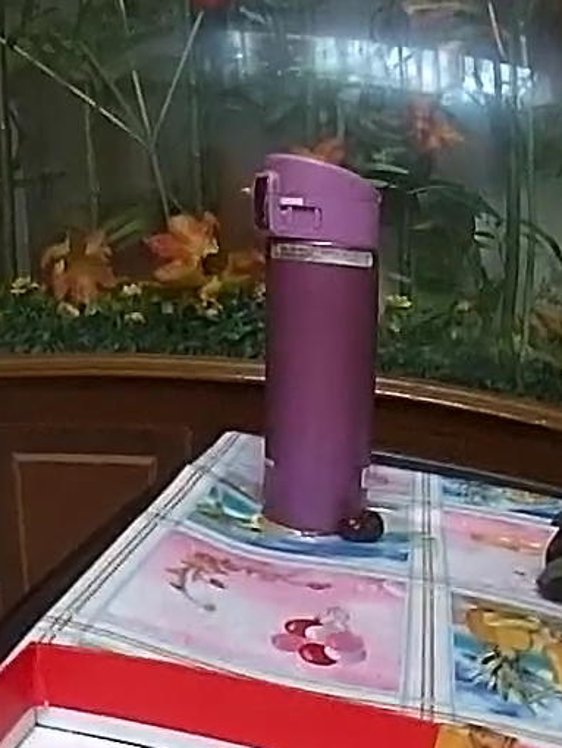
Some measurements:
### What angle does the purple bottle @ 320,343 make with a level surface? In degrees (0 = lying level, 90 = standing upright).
87 deg

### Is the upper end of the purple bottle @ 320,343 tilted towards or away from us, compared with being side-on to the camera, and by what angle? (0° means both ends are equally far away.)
6 deg towards

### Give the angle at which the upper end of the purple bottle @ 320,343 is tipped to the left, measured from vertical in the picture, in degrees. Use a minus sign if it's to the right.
-2

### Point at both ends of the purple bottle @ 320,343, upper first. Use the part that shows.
322,158 and 310,531

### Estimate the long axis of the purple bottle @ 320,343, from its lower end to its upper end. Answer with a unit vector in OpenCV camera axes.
(0.06, -0.99, -0.14)

